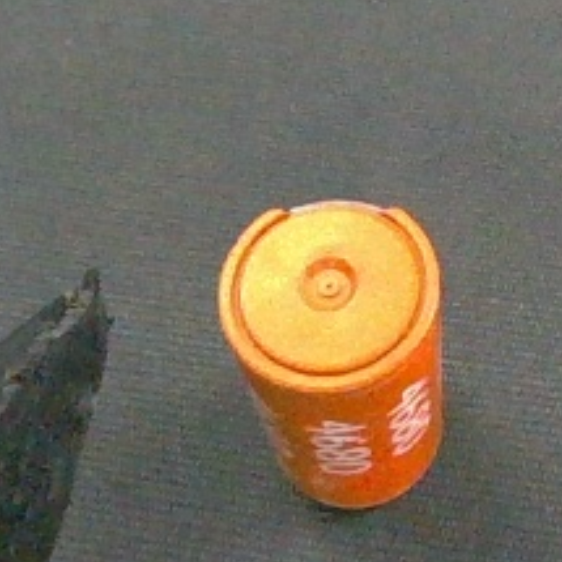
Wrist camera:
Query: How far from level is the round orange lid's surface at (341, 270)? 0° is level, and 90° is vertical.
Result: 1 degree
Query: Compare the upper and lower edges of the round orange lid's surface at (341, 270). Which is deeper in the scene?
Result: Upper
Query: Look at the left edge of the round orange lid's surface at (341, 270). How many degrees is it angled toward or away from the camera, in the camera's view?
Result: Away by 5 degrees
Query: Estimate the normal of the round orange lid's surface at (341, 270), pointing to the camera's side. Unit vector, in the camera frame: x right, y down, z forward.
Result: [-0.12, -0.52, -0.85]
